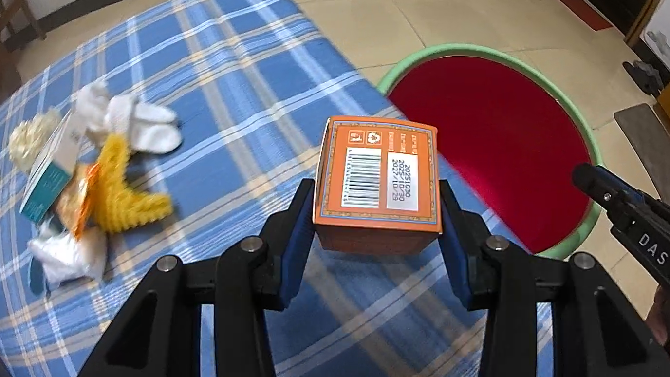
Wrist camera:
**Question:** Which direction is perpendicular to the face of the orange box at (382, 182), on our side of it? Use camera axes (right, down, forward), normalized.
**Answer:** [-0.04, -0.36, -0.93]

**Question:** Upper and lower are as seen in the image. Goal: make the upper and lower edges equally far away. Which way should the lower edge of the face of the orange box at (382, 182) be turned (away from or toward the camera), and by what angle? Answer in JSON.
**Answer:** {"turn": "away", "degrees": 23}

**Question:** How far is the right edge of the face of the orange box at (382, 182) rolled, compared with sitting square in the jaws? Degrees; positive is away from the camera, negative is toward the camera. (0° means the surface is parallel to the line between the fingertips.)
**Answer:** 4

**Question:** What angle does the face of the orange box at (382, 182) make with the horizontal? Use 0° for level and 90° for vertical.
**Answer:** 4°

